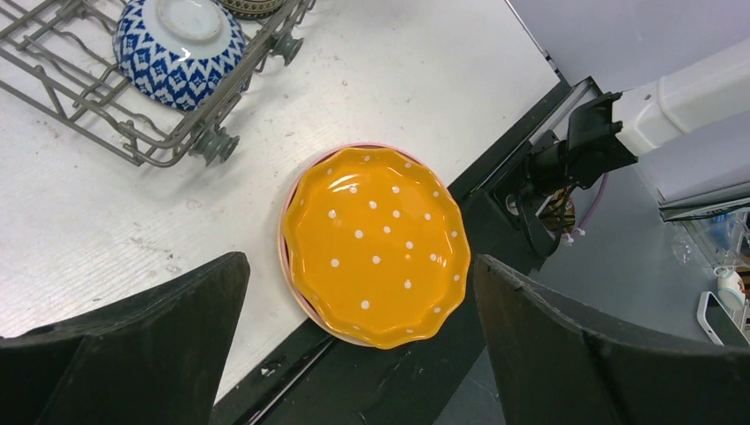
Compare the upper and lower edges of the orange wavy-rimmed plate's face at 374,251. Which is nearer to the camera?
The lower edge.
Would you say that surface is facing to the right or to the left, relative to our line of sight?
To the right.
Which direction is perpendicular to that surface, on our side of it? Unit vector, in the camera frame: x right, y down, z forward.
x=0.42, y=-0.29, z=-0.86
